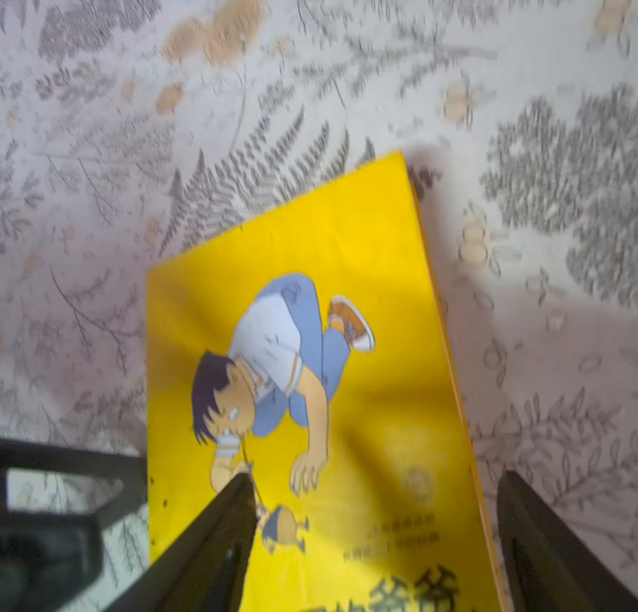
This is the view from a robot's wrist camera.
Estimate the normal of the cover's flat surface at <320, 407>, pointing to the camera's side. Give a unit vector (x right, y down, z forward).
[-0.52, -0.11, -0.85]
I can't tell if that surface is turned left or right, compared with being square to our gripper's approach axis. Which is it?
Left.
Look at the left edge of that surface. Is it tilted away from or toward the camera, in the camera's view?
Away from the camera.
